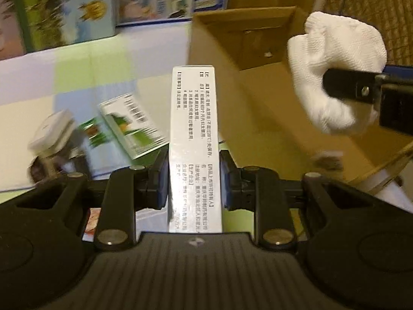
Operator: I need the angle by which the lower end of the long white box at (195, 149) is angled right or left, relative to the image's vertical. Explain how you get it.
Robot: Ends: lower (196, 233); upper (194, 65)
Result: Right by 1°
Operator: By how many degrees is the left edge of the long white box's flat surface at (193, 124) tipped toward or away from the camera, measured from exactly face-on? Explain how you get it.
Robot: Normal (right, down, forward): x=0.03, y=-0.31, z=-0.95
Result: 0°
